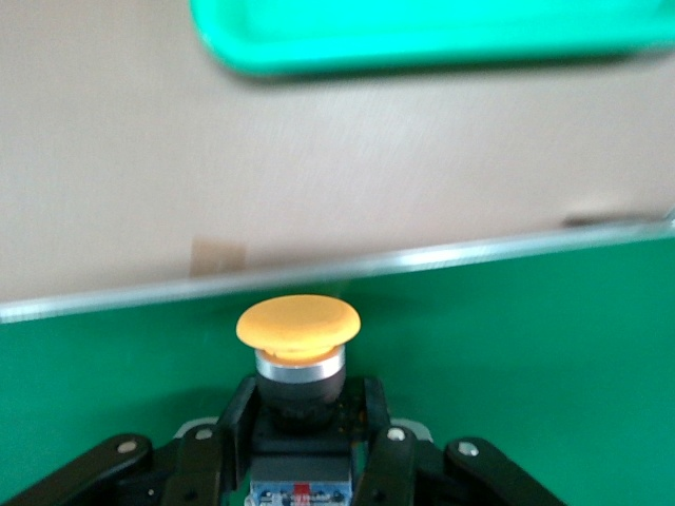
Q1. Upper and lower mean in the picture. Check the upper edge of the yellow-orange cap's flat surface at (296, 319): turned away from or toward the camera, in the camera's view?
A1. away

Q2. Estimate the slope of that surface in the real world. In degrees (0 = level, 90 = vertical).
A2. 77°

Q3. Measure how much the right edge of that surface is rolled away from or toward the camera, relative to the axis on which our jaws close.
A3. 0°

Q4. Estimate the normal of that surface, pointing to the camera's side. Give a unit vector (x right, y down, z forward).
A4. (-0.02, -0.93, -0.36)

